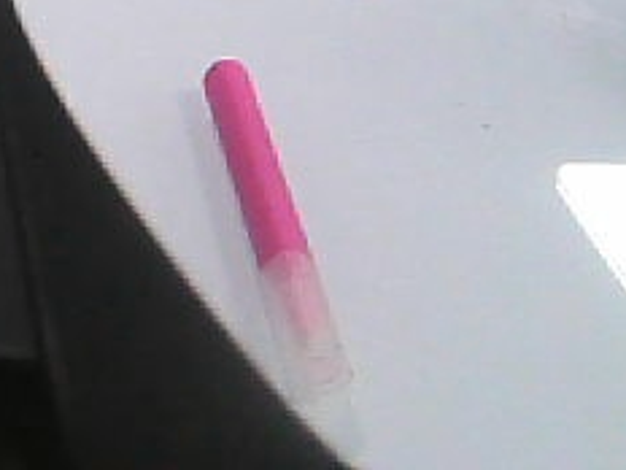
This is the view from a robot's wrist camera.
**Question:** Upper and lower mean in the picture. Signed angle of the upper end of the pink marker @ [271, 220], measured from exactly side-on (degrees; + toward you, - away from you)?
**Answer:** -47

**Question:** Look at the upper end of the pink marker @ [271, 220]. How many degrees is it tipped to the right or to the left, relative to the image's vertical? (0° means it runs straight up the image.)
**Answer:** 18° to the left

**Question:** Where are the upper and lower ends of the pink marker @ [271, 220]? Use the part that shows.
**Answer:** [219, 60] and [328, 394]

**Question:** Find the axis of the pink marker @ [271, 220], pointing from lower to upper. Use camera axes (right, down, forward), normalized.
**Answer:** x=-0.21, y=-0.67, z=0.71

